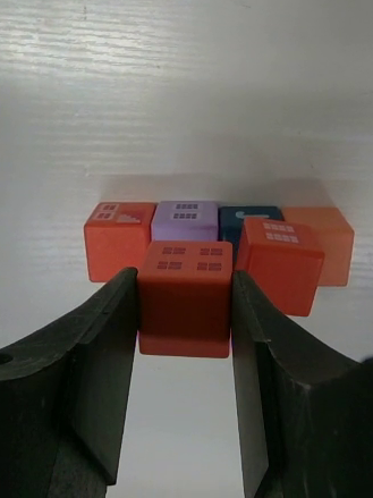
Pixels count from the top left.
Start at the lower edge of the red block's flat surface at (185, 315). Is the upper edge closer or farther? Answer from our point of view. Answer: Closer
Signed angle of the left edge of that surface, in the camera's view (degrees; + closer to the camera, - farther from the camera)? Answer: -7
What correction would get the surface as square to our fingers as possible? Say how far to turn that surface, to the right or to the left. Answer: Turn it 4° to the right
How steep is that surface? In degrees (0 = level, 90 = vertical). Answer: 3°
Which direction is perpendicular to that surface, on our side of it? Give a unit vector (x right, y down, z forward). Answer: (-0.10, 0.43, -0.90)
